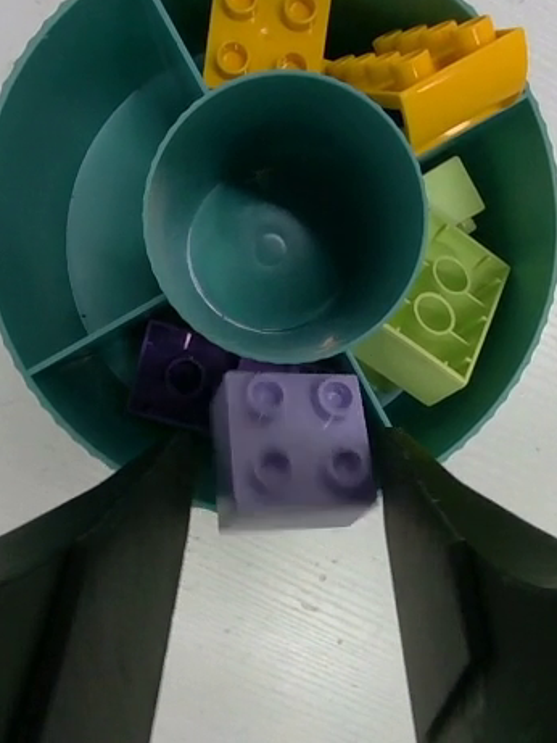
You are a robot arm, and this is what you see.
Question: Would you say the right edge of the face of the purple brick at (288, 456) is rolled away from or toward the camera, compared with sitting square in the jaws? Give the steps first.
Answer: Normal (right, down, forward): x=0.27, y=-0.21, z=-0.94
Line between the fingertips: x=1.00, y=-0.01, z=-0.06
Result: Away.

